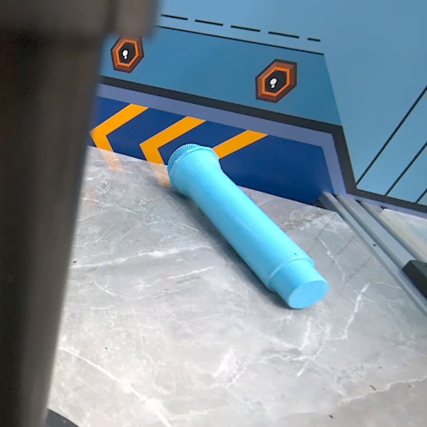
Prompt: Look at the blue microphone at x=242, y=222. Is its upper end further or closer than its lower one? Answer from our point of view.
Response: further

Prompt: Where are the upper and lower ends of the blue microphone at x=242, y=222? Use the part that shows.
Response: x=177, y=148 and x=314, y=304

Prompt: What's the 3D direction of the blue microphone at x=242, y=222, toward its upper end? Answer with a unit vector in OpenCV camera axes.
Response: x=-0.39, y=-0.51, z=0.77

